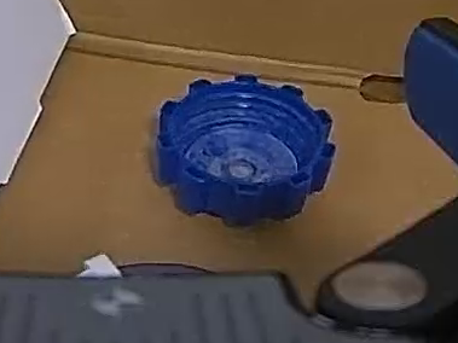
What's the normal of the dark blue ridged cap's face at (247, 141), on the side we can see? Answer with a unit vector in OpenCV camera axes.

(0.10, -0.65, -0.75)

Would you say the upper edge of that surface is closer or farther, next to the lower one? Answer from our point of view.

Farther

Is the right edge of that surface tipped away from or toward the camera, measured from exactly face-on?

Away from the camera

